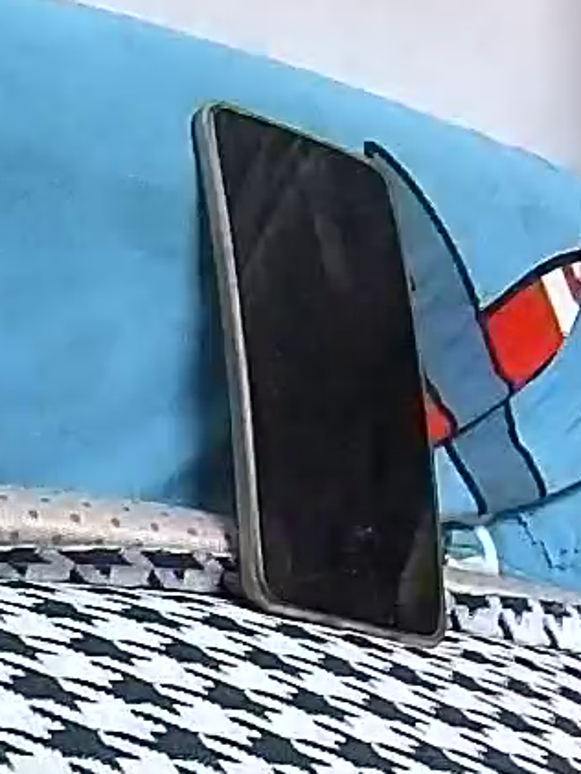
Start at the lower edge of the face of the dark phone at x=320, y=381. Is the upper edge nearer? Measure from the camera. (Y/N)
N

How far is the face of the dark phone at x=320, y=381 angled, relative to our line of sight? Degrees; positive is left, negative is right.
-40

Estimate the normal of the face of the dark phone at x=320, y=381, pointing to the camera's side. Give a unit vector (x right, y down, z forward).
x=0.60, y=-0.33, z=-0.73

